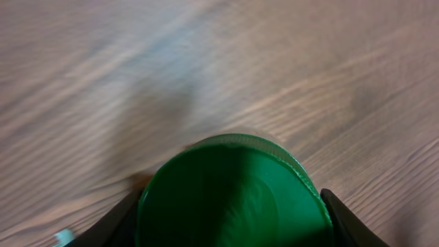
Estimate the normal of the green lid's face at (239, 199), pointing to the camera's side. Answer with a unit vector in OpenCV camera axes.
[-0.07, 0.02, -1.00]
